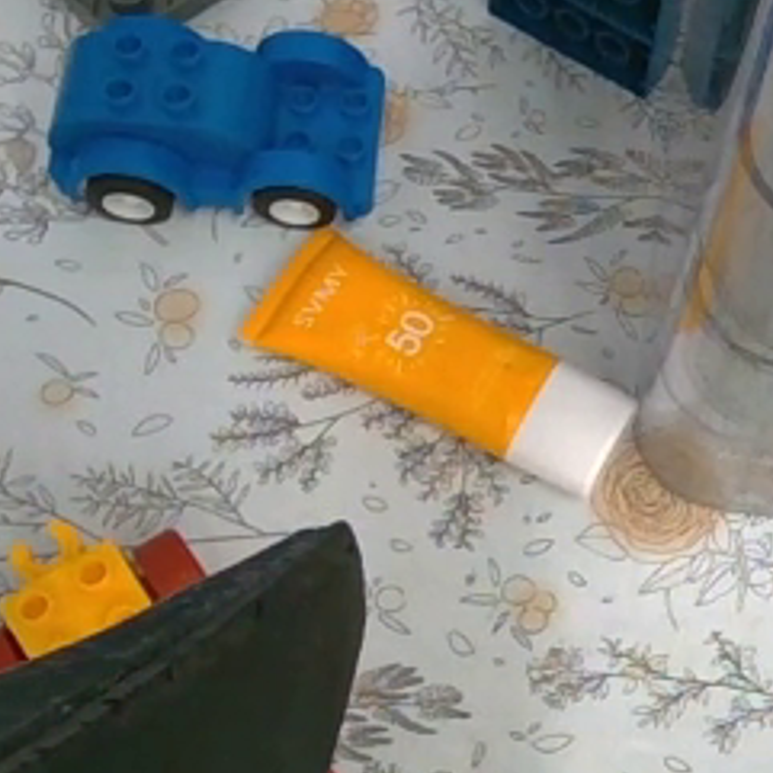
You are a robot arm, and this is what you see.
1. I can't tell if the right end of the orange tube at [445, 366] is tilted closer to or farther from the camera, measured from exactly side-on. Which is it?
closer to the camera
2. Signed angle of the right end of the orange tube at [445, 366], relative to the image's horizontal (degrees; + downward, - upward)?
27
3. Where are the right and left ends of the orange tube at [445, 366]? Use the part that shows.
[613, 450] and [269, 278]
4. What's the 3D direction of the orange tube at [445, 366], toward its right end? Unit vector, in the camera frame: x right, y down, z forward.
[0.86, 0.44, -0.26]
